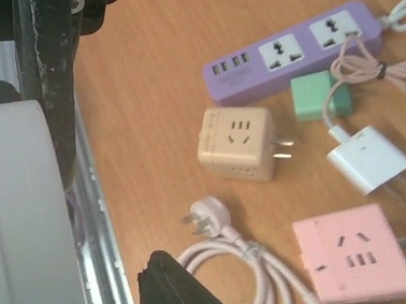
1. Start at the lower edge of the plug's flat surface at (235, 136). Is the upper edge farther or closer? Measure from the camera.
farther
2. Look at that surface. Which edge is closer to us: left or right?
the right edge
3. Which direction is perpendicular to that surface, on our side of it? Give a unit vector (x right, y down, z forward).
[-0.28, -0.36, -0.89]
